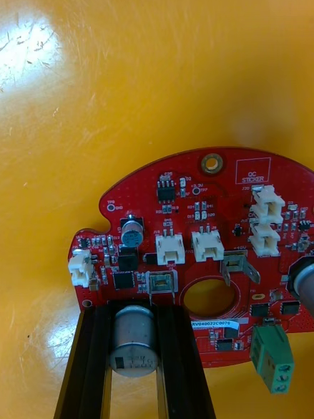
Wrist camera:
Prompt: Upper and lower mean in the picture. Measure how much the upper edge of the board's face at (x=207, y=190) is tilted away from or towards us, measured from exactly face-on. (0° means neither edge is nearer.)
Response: towards by 19 degrees

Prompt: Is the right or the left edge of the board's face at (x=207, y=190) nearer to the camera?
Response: left

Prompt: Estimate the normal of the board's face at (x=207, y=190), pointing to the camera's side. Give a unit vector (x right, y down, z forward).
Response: [0.10, 0.37, -0.92]

